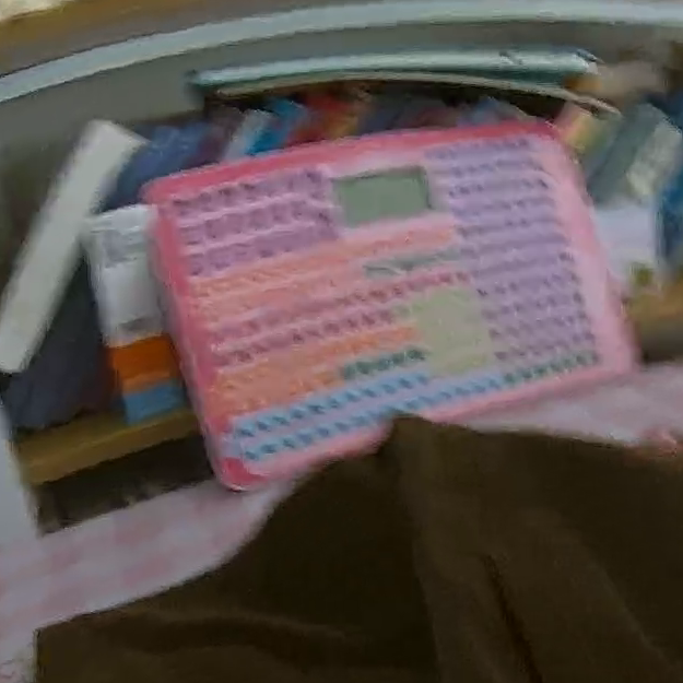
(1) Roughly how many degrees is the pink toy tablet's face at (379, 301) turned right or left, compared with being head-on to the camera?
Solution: 17° right
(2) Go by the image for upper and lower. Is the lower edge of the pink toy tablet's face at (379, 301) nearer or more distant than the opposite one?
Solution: Nearer
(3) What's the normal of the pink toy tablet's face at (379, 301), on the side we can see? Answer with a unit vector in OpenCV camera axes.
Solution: x=0.24, y=-0.26, z=-0.94
